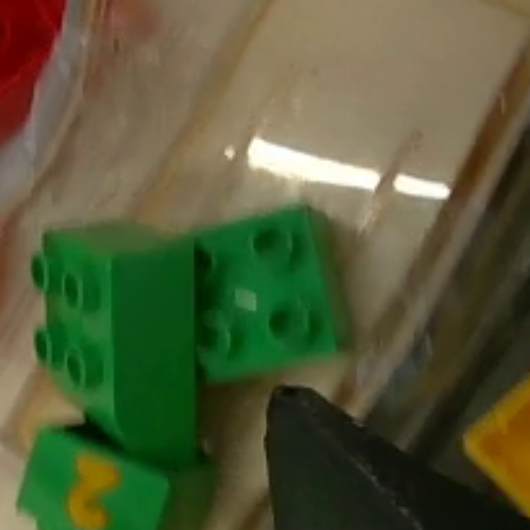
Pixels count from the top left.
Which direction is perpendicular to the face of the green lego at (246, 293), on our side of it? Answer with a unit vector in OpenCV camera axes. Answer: x=-0.19, y=-0.11, z=-0.97
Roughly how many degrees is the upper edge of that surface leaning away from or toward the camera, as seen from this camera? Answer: Away from the camera by 5°.
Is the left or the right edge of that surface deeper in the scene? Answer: The left edge.
